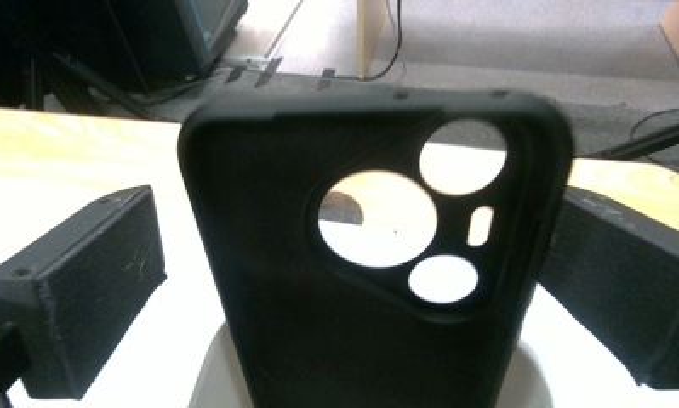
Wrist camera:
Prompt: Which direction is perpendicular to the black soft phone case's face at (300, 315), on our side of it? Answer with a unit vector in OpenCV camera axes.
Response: x=-0.01, y=0.48, z=-0.88

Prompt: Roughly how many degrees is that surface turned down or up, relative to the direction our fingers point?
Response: down by 11°

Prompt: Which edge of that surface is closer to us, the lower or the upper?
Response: upper

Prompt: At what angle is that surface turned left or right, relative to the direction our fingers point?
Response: left by 4°

